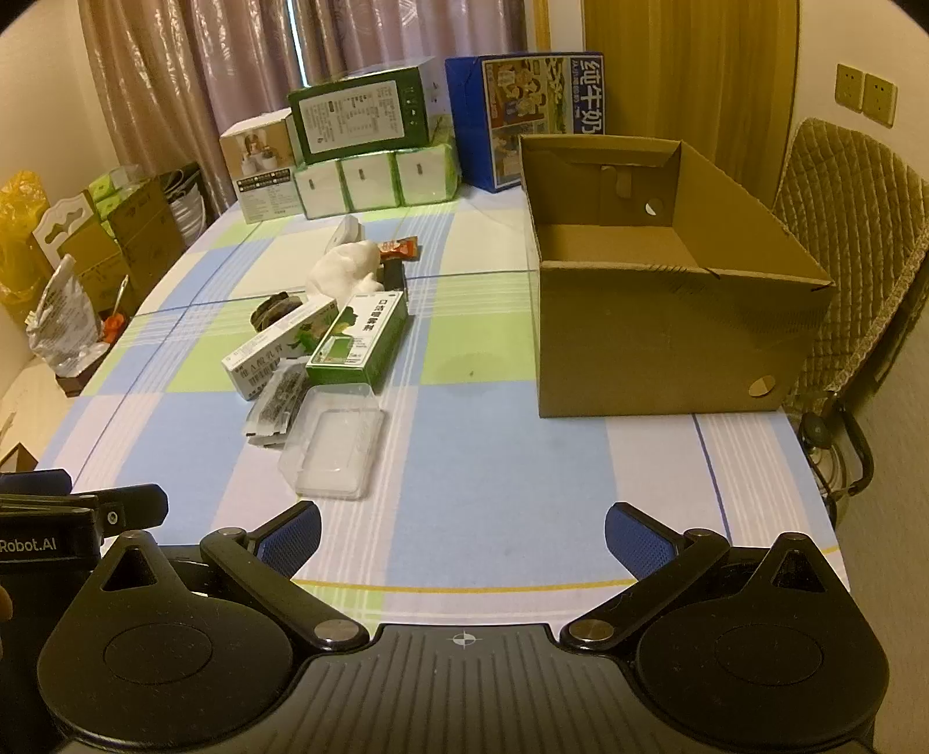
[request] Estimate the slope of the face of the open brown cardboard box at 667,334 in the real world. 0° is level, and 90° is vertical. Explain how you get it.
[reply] Normal (right, down, forward): (-0.08, 0.70, -0.71)
Up: (-0.10, -0.71, -0.70)
Result: 89°
